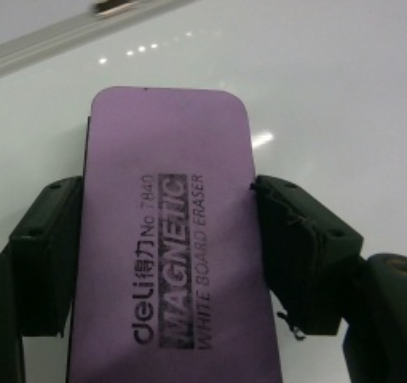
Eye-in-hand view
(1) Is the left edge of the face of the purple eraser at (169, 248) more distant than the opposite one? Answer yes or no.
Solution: no
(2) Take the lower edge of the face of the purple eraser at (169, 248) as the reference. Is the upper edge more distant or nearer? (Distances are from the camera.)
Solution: more distant
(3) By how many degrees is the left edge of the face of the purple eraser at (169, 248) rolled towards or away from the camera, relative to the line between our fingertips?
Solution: 3 degrees towards the camera
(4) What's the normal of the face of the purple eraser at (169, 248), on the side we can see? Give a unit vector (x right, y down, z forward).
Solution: (0.22, -0.42, -0.88)
